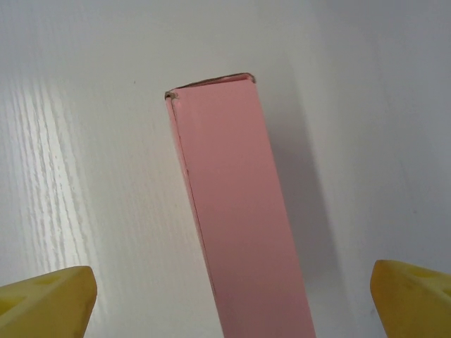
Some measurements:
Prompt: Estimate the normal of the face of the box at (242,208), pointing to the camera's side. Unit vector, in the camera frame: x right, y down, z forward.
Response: [0.11, -0.05, -0.99]

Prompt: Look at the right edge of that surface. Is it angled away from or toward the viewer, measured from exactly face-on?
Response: away

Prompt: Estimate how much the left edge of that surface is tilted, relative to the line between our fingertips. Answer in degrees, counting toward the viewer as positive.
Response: 7

